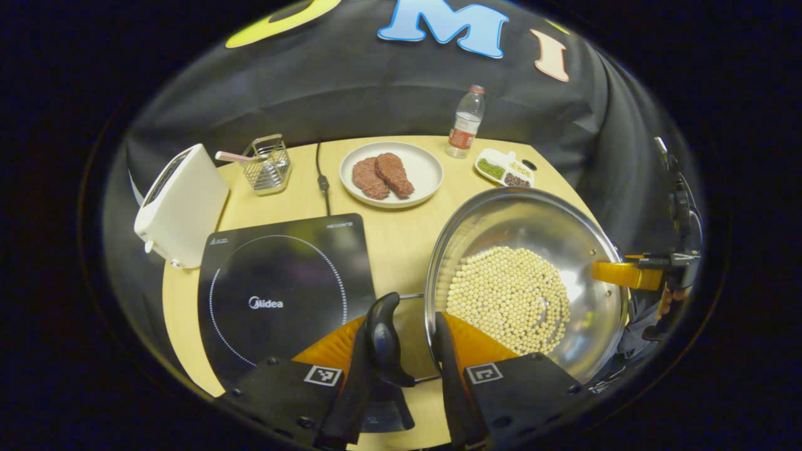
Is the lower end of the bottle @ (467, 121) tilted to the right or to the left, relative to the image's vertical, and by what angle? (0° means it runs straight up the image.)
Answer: to the left by 19°
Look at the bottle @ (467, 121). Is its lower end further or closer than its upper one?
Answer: further
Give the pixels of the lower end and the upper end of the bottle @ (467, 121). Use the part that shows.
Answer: (454, 157) and (479, 85)
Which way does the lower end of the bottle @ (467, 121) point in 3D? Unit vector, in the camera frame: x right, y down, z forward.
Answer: (-0.15, 0.67, 0.72)
